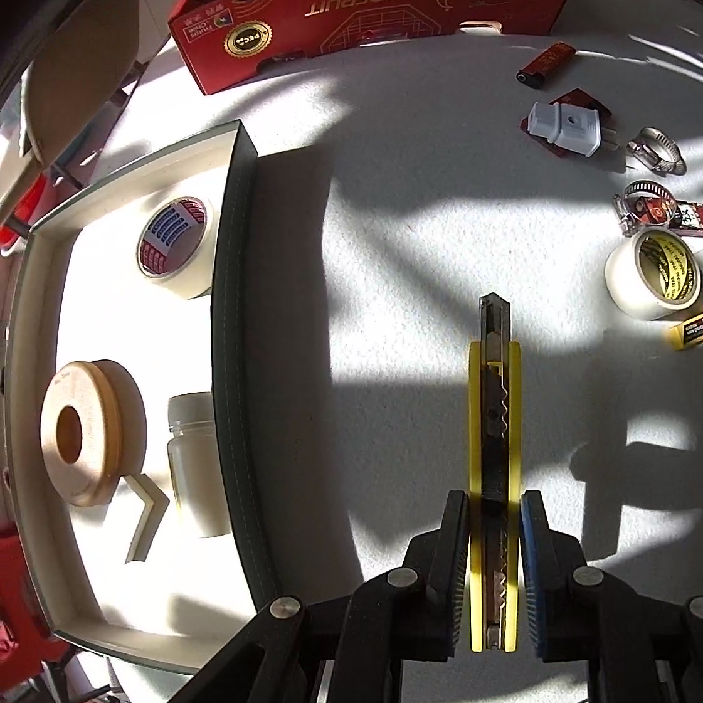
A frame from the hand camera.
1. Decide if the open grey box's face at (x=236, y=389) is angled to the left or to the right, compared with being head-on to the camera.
right
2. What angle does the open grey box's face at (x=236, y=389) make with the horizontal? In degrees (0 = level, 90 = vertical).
88°
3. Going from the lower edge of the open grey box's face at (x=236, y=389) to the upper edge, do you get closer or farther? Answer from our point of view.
farther
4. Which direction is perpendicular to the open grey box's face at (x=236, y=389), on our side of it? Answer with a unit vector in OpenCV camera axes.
[0.99, -0.12, -0.10]
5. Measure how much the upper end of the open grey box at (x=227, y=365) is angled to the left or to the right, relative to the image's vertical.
left by 2°
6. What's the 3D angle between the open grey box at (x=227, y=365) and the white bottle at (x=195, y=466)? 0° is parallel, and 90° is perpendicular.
4°
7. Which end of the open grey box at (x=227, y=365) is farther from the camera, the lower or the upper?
upper
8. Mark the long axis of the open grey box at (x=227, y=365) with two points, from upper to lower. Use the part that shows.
(x=253, y=121) and (x=272, y=606)
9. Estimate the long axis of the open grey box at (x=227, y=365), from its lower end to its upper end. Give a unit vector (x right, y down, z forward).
[-0.09, -0.98, 0.19]
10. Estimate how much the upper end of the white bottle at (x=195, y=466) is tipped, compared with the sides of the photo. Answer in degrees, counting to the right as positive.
-8
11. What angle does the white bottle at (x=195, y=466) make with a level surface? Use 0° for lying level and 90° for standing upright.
2°
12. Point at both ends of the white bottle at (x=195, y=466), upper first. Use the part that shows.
(x=188, y=393) and (x=209, y=537)
